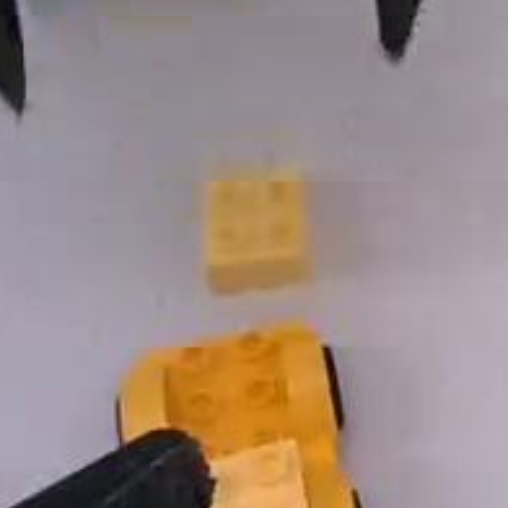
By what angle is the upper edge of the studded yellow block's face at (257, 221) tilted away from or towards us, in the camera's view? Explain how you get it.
Normal (right, down, forward): x=-0.12, y=-0.51, z=-0.85
Result: 32° away

